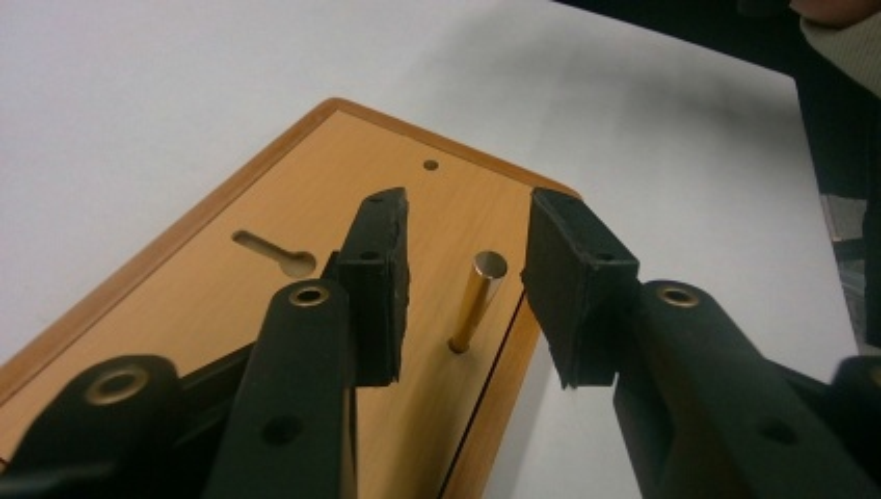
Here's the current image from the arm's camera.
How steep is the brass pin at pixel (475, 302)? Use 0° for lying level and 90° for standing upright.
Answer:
87 degrees
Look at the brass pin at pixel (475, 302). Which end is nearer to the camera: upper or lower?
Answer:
upper
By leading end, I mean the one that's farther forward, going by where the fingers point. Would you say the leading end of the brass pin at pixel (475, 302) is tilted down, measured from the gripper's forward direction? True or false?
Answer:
true
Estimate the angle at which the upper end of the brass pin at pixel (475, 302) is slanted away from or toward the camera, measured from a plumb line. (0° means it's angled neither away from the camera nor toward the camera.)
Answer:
3 degrees away
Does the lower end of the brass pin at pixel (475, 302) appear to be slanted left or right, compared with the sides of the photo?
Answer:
left
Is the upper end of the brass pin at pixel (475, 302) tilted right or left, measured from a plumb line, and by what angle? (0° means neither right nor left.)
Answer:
0 degrees
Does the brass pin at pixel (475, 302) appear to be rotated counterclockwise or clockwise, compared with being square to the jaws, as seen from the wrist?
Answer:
clockwise
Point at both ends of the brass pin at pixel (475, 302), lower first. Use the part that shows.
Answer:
(456, 352) and (494, 252)
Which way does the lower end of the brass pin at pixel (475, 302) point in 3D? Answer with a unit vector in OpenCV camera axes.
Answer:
[-0.16, 0.66, 0.73]
